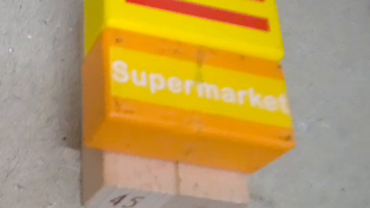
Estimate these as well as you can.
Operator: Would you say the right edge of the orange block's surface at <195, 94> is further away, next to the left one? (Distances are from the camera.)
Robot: Yes
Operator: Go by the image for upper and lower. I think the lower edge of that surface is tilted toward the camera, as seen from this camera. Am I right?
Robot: Yes
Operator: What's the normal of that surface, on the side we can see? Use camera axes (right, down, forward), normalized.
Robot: (0.58, -0.54, -0.61)
